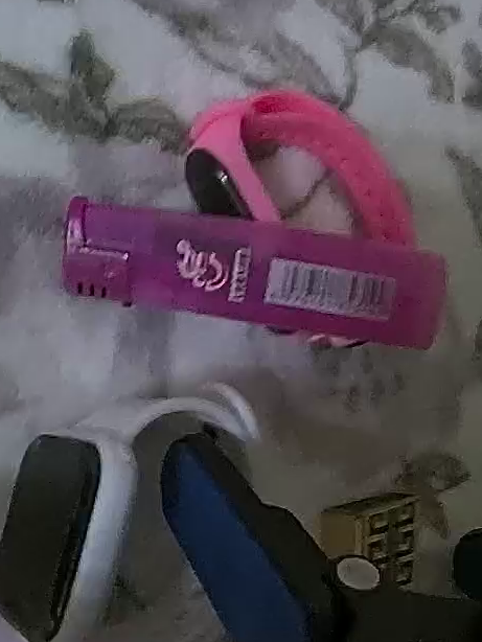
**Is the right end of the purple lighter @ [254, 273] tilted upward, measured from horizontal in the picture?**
no

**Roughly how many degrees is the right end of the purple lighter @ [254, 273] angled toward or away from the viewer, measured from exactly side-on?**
away by 6 deg

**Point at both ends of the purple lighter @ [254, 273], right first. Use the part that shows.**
[442, 308] and [62, 241]

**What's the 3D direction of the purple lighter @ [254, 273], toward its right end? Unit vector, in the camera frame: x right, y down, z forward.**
[0.98, 0.18, 0.08]

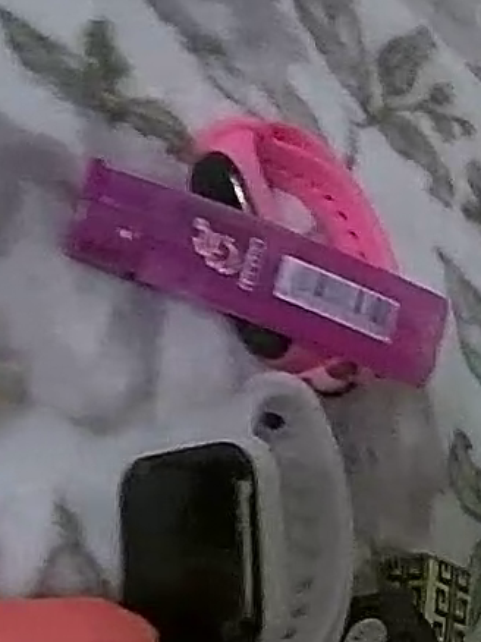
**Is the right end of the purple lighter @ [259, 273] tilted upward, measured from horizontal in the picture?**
no

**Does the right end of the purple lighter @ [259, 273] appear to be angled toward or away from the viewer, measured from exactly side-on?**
away

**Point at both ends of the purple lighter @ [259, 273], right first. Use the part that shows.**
[438, 353] and [75, 203]

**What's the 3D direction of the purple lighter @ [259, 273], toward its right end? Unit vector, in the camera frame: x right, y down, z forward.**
[0.92, 0.34, 0.19]

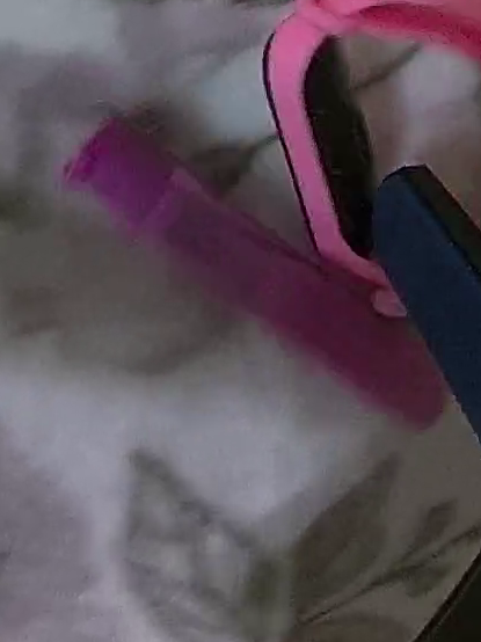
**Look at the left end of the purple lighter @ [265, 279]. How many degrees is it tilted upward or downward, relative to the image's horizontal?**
up by 36 deg

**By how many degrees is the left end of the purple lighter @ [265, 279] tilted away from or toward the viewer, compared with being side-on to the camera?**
toward by 25 deg

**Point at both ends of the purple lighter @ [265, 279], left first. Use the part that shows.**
[84, 144] and [447, 404]

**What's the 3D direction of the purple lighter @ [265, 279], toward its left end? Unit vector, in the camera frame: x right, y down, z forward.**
[-0.75, -0.54, -0.39]

